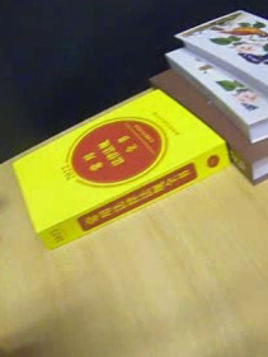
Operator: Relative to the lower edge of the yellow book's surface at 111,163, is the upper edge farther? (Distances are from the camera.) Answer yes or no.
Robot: yes
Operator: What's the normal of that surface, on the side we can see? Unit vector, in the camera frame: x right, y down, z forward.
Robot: [-0.29, -0.70, -0.65]
